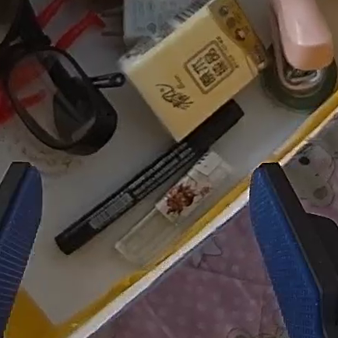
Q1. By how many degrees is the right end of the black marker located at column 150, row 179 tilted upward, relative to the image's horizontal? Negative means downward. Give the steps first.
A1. Ends: right column 240, row 107; left column 58, row 247
Result: 37

